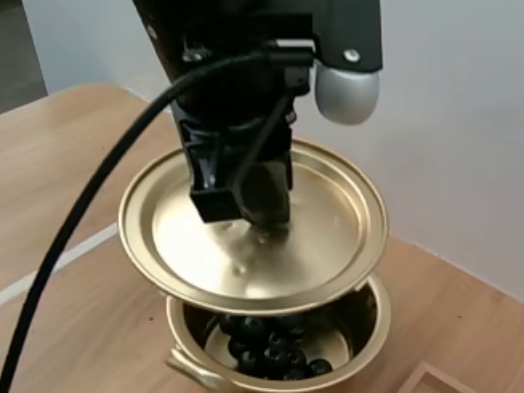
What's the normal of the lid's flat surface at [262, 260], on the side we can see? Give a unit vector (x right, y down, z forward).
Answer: x=0.07, y=-0.73, z=-0.68
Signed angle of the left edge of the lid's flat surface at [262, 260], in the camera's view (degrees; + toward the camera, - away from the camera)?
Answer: 4
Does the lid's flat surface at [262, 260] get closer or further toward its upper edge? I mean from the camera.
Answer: Further.
